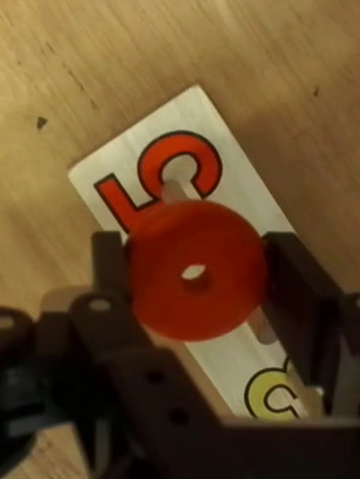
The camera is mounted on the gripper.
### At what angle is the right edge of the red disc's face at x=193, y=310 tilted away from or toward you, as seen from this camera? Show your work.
Normal (right, down, forward): x=0.10, y=0.32, z=-0.94
Result: away from me by 7 deg

